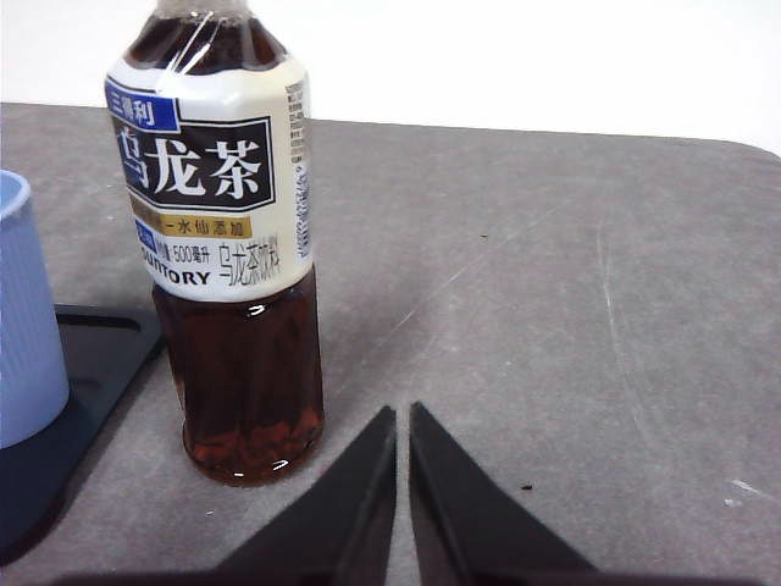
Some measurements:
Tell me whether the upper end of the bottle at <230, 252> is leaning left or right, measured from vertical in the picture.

Left

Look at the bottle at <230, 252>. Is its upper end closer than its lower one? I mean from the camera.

Yes

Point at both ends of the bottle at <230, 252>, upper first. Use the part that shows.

<185, 0> and <270, 479>

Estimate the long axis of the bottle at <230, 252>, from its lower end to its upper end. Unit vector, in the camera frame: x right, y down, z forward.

x=0.01, y=-0.83, z=-0.56

